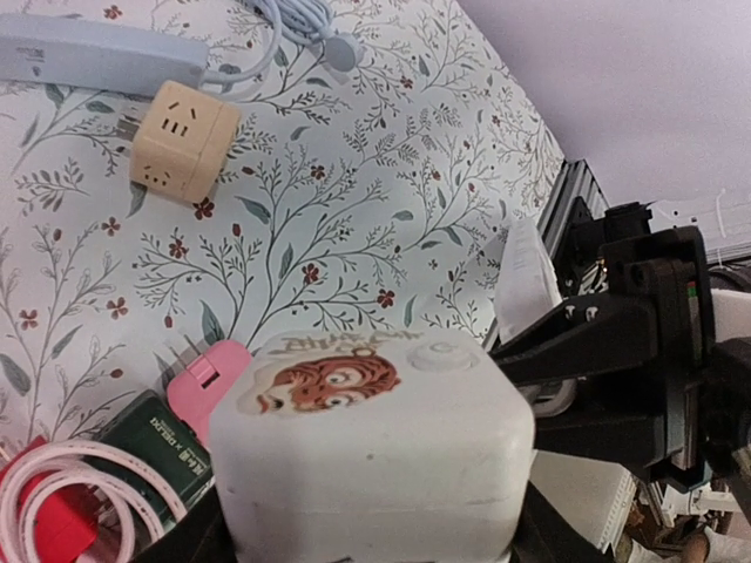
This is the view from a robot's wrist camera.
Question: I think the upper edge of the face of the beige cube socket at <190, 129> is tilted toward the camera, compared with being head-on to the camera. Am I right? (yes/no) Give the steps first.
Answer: Normal (right, down, forward): x=0.56, y=-0.16, z=-0.81
Result: No

